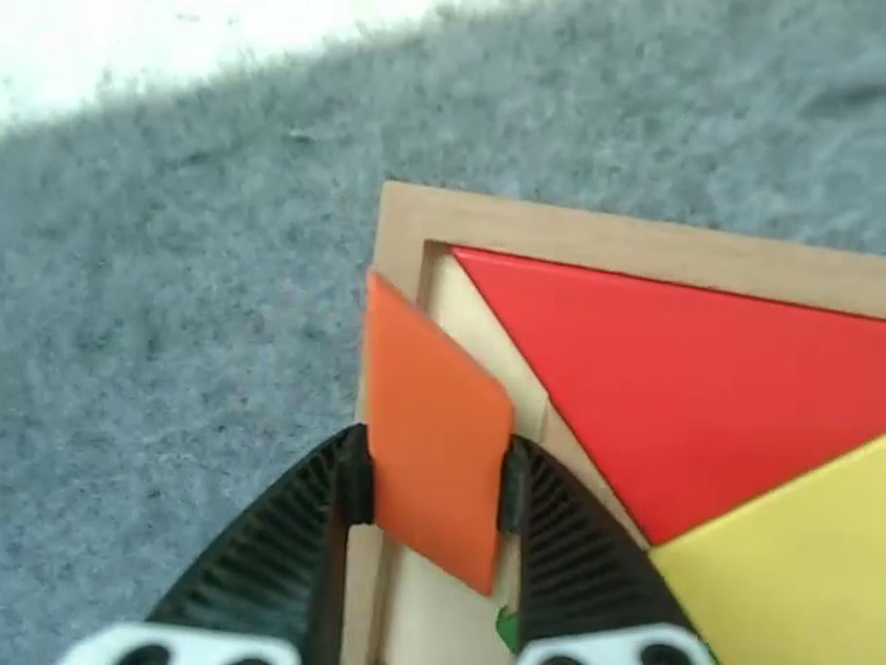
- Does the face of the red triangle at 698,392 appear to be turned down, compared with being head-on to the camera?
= Yes.
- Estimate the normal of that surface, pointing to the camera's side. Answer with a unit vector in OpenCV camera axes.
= [-0.31, 0.18, -0.93]
